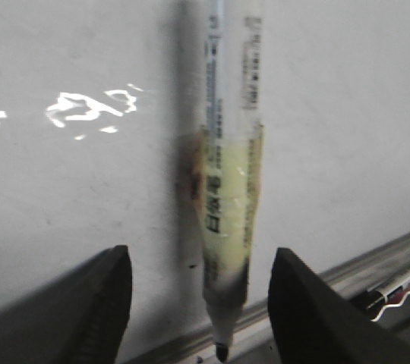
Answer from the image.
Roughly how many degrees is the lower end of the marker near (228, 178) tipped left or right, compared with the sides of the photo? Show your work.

Ends: lower (220, 361); upper (237, 0)
Result: left by 3°

